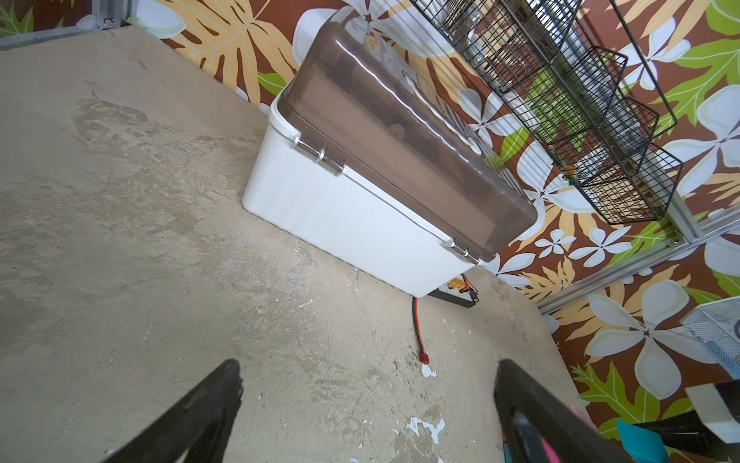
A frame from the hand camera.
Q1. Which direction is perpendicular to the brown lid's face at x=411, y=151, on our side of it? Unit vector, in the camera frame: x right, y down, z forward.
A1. (0.01, 0.63, -0.78)

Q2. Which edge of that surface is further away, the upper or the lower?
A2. The lower edge

